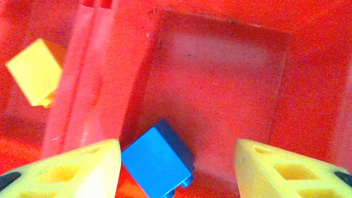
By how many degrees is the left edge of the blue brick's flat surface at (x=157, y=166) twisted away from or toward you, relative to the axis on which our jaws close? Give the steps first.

Normal (right, down, forward): (-0.13, 0.06, -0.99)
Line between the fingertips: (1.00, 0.00, 0.00)
Result: 8° away

